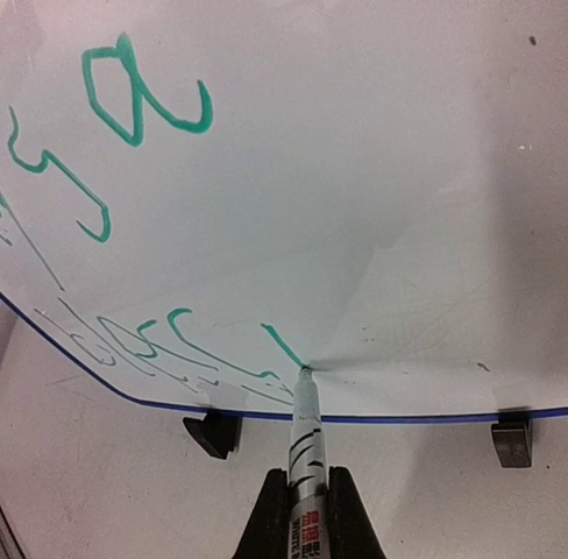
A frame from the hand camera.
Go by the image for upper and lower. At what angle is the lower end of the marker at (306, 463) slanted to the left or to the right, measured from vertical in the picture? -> 1° right.
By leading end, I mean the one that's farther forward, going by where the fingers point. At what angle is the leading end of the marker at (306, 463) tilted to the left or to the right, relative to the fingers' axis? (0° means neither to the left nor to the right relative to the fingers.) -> 1° left.
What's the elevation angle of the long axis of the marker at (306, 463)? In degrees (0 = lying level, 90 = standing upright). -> 42°.
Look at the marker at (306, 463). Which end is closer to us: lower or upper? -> Lower.
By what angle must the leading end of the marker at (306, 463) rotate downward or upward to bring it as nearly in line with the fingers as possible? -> Turn it 12° up.
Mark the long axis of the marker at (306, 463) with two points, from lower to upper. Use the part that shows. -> (308, 558) and (305, 367)
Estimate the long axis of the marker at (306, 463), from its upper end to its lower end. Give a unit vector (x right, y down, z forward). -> [-0.05, 0.25, -0.97]
